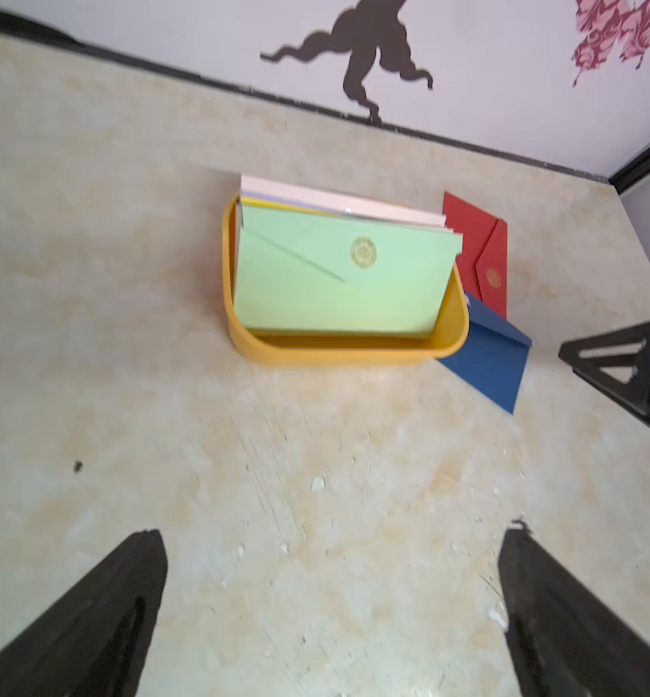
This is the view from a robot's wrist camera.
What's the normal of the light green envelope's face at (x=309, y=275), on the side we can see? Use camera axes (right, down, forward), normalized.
(0.24, 0.48, -0.84)
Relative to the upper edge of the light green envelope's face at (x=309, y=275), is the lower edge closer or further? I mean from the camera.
Further.
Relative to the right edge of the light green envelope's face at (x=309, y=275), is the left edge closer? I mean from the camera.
Yes.
